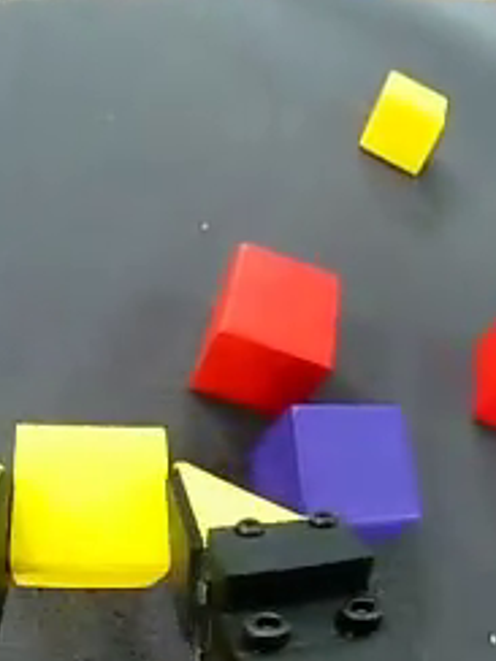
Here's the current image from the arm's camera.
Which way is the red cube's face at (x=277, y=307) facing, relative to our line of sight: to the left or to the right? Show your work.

Normal (right, down, forward): (0.27, -0.51, -0.82)
Result: Right.

